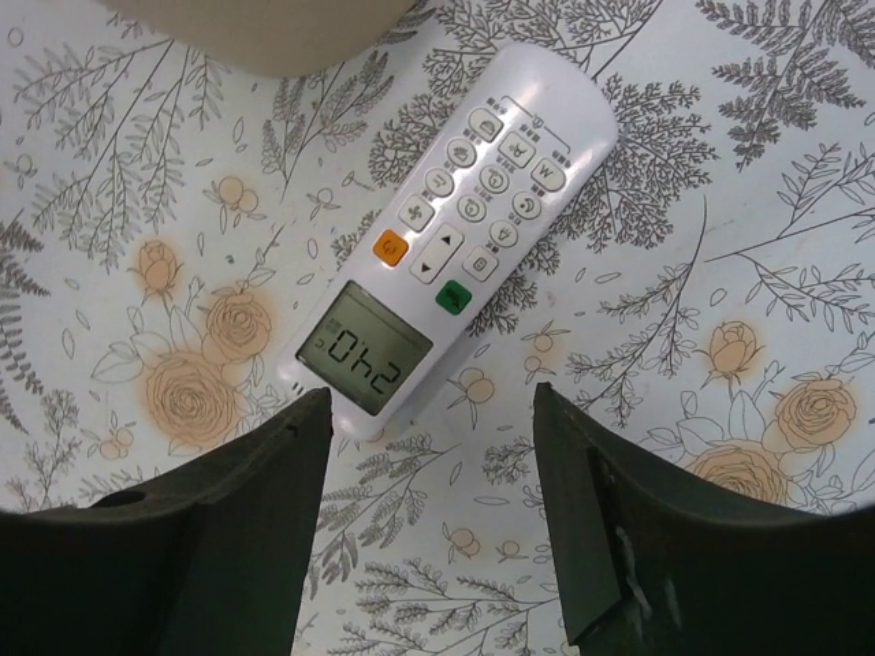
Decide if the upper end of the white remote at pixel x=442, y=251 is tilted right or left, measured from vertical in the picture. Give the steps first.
Ends: upper x=583, y=73; lower x=314, y=415
Result: Right.
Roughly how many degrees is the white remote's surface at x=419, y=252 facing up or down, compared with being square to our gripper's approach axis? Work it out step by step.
Normal (right, down, forward): (-0.12, 0.24, -0.96)
Fingers: (0.01, -0.76, 0.65)
Result: Up by 35°.
